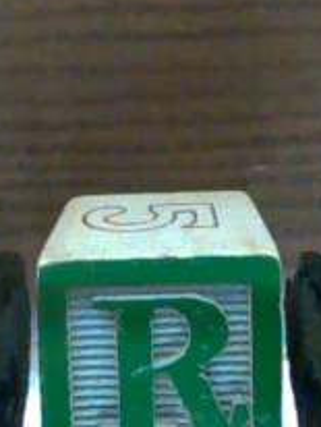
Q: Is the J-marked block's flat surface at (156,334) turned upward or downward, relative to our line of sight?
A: Downward
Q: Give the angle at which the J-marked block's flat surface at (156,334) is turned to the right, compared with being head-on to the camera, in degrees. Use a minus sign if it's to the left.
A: 4
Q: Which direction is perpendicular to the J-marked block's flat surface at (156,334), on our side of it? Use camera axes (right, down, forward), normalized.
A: x=0.07, y=0.21, z=-0.98
